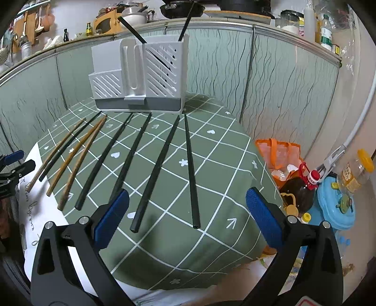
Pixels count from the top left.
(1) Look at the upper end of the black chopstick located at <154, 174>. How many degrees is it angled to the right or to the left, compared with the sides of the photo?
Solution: To the right by 22 degrees
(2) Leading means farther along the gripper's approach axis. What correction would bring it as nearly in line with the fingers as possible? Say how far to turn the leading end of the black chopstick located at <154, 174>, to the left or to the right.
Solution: Turn it to the left by 10 degrees
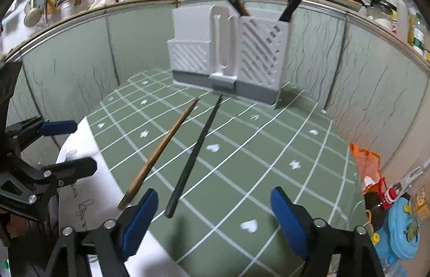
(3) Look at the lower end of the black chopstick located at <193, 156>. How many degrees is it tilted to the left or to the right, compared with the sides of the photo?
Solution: To the left by 24 degrees
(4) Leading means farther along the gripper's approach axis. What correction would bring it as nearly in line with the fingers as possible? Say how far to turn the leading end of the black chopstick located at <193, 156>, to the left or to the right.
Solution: Turn it to the left by 17 degrees
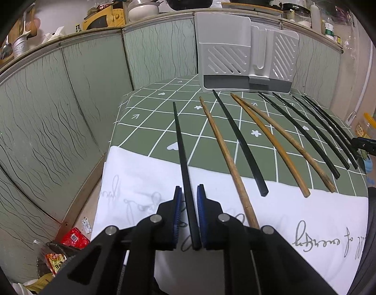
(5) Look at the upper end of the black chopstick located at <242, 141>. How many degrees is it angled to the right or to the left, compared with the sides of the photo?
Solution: To the left by 26 degrees
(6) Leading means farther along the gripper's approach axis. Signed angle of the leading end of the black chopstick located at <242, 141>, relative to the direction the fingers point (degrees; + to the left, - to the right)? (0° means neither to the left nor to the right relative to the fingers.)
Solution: 4
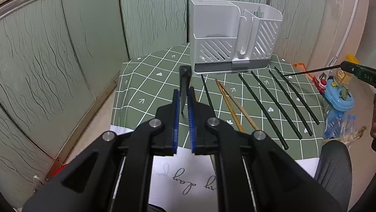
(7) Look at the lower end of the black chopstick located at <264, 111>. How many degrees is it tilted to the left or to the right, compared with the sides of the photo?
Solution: To the right by 33 degrees
